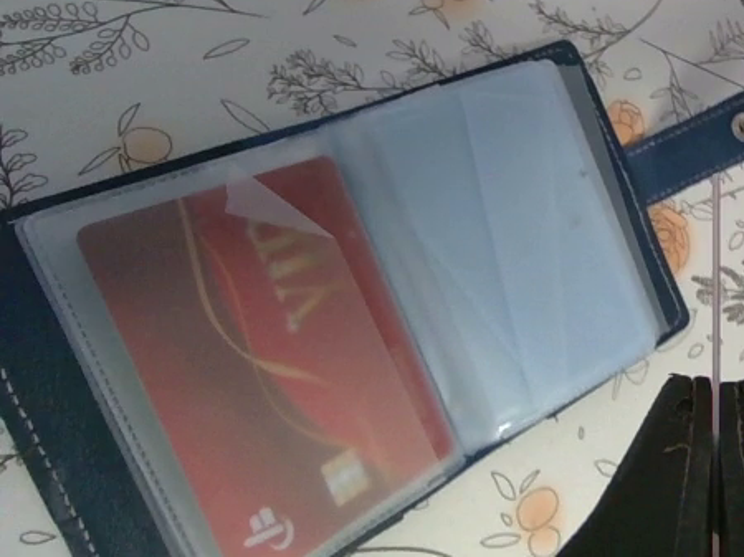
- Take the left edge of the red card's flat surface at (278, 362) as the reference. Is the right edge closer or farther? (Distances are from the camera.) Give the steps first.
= Normal (right, down, forward): [0.34, -0.05, -0.94]
Result: farther
